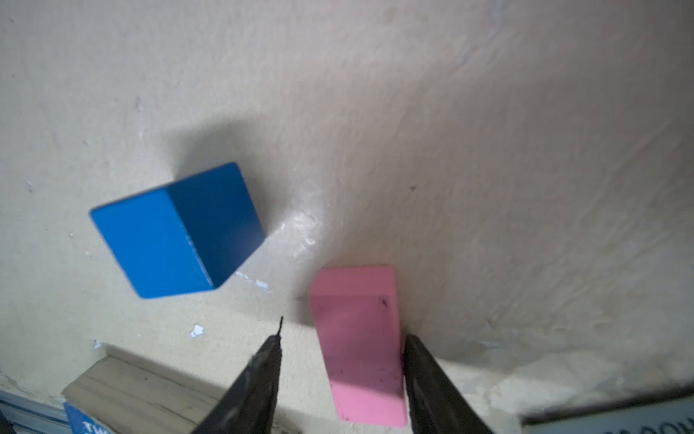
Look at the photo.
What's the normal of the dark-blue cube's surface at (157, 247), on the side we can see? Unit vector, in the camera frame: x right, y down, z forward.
(-0.17, 0.38, -0.91)
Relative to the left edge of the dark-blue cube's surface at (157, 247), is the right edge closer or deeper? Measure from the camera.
Closer.
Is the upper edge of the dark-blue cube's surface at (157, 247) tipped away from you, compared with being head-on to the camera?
No.
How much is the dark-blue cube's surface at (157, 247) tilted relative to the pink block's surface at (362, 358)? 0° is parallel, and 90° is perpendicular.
1 degree.
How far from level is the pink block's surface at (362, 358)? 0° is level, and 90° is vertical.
0 degrees.
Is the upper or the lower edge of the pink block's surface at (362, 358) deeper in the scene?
Lower.
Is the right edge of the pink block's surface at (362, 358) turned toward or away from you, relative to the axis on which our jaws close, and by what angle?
Toward by 12 degrees.
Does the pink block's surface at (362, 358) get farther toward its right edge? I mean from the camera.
No.
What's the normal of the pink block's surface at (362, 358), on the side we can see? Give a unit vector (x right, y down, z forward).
(-0.19, 0.38, -0.90)
